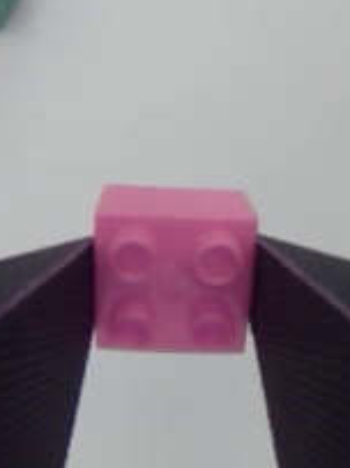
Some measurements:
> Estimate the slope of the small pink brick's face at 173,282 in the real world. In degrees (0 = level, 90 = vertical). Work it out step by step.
Normal (right, down, forward): x=0.00, y=0.28, z=-0.96
Up: x=-0.11, y=0.21, z=-0.97
Result: 8°.
